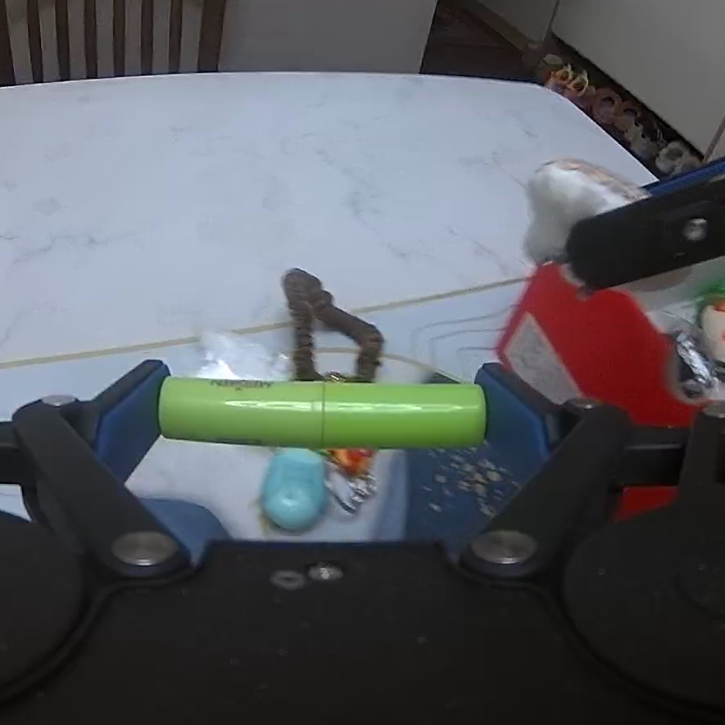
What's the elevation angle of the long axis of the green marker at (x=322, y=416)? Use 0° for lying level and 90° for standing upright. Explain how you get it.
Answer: Ends: left (x=157, y=410); right (x=487, y=414)
Axis, right to left (right, down, forward): (-1.00, 0.00, -0.05)
Up: (0.20, -0.58, -0.79)
Result: 9 degrees
